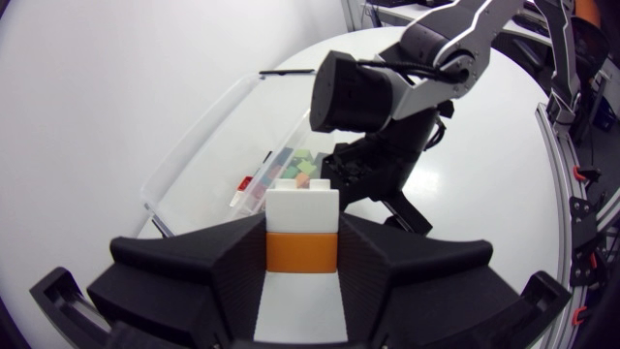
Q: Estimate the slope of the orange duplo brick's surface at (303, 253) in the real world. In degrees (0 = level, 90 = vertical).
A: 39 degrees
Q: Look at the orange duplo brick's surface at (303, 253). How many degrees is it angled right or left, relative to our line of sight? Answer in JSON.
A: {"direction": "none", "degrees": 0}
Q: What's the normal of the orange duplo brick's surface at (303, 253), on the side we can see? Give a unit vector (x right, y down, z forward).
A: x=0.03, y=-0.03, z=-1.00
